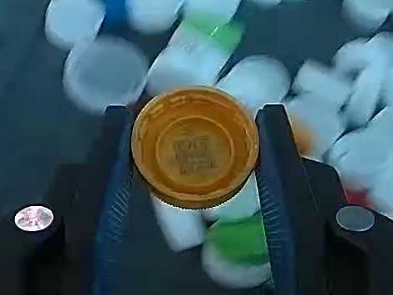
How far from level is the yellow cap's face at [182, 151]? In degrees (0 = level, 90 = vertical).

21°

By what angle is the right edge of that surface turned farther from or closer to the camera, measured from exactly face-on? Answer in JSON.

{"direction": "closer", "degrees": 3}

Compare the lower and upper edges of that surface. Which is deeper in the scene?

upper

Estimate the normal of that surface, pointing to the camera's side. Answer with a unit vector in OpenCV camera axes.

x=-0.02, y=-0.22, z=-0.98

